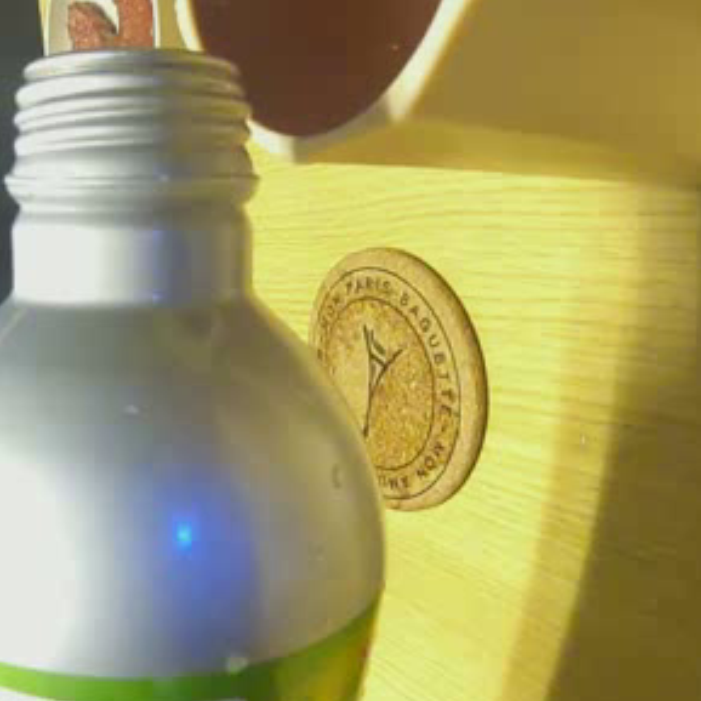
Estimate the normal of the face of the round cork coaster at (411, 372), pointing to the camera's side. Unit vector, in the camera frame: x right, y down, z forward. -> [-0.82, 0.14, -0.55]
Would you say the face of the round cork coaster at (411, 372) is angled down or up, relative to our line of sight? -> down
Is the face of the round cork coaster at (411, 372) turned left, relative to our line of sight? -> yes
